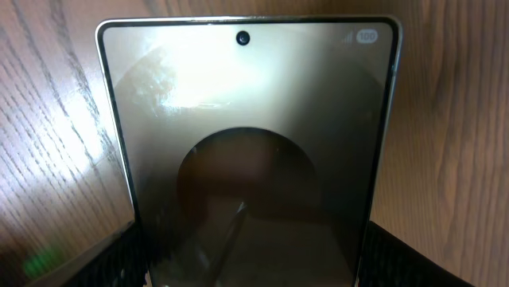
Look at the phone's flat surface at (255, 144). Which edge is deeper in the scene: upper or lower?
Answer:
lower
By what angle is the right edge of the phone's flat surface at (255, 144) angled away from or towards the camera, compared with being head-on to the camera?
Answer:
2 degrees towards
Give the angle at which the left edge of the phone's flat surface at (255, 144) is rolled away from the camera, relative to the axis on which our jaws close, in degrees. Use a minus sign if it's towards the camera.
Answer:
2
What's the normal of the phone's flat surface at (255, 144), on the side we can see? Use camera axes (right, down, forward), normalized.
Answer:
[-0.04, 0.32, -0.95]
